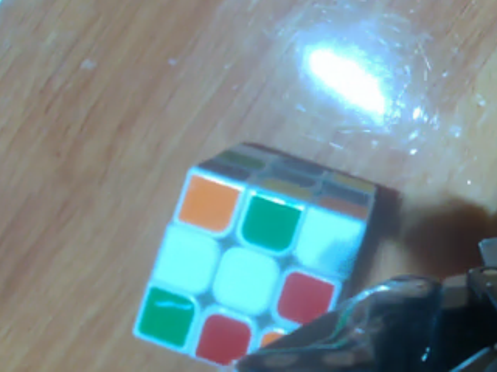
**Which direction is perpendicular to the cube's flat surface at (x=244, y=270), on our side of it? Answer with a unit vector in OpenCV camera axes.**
[-0.26, 0.17, -0.95]

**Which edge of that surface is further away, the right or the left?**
The left edge

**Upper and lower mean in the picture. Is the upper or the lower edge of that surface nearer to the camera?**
The upper edge

